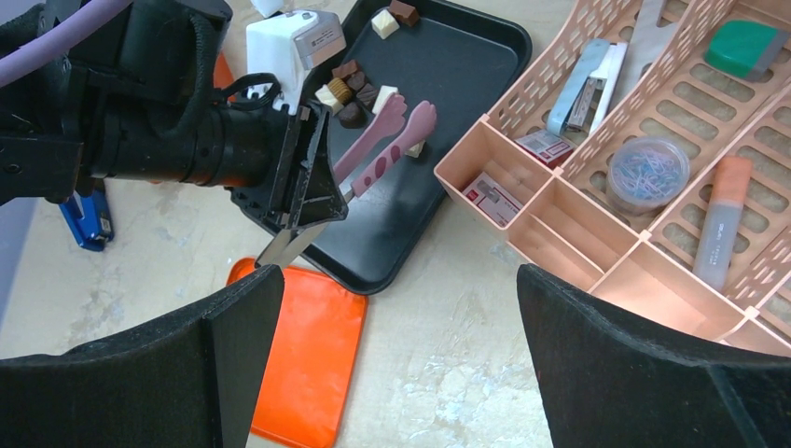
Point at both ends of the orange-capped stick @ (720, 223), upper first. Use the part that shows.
(736, 156) and (705, 288)
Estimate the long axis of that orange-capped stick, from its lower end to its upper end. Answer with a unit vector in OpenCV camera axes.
x=0.29, y=-0.95, z=0.08
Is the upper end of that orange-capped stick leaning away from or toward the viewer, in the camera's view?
away
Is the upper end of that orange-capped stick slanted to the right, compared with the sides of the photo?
yes
